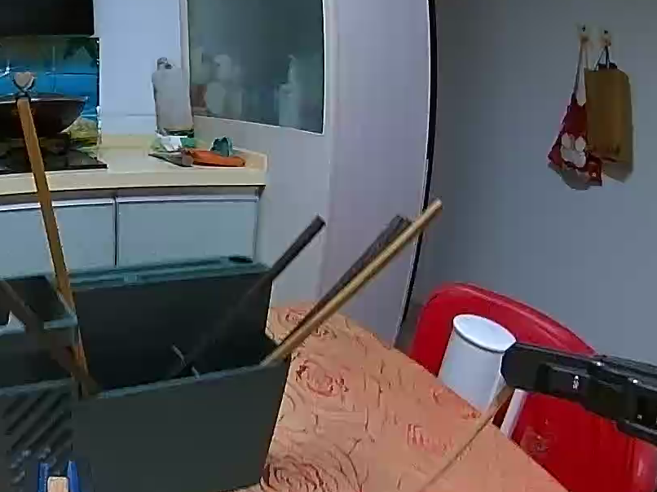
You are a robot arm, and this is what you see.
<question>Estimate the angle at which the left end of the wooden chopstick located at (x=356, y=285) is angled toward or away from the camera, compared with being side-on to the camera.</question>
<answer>away by 6°</answer>
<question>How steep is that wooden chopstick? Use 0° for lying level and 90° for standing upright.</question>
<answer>52°</answer>
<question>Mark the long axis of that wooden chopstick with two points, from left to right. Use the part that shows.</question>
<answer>(x=264, y=364) and (x=441, y=202)</answer>
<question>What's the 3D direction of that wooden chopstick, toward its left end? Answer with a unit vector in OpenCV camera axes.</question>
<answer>(-0.73, 0.67, 0.09)</answer>
